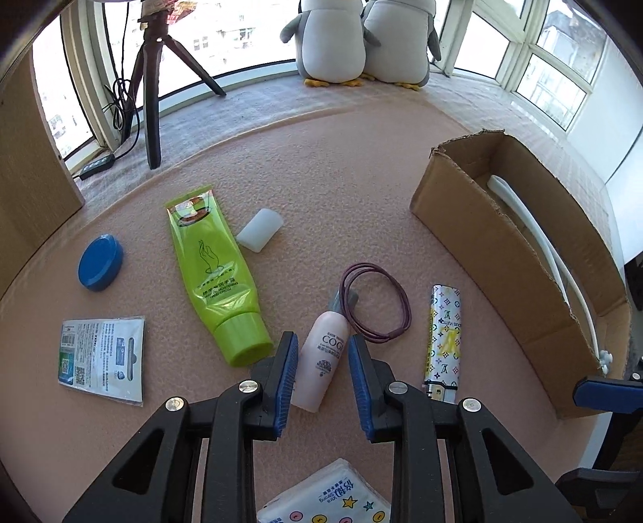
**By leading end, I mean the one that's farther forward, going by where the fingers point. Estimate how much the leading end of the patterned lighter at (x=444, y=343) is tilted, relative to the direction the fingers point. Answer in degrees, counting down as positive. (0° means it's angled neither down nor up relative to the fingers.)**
-47

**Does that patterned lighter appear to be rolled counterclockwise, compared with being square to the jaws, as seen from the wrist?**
No

